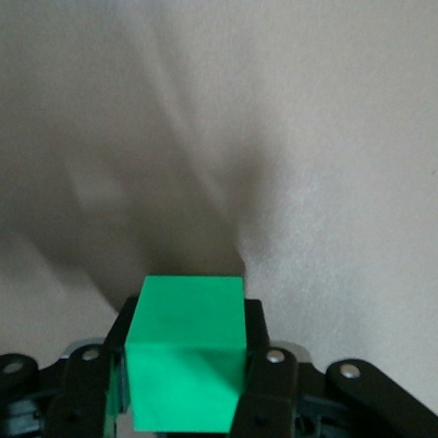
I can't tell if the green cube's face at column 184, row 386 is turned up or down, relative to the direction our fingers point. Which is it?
Down.

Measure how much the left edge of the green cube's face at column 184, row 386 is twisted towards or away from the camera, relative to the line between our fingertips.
2° towards.

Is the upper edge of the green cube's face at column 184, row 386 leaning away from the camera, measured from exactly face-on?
No.

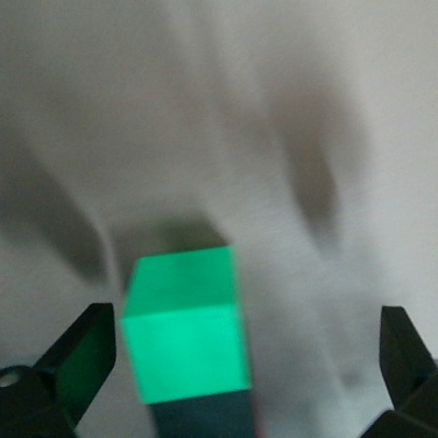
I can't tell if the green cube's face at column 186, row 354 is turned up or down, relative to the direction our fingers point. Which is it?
Down.

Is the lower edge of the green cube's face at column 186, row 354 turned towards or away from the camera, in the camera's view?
Away.

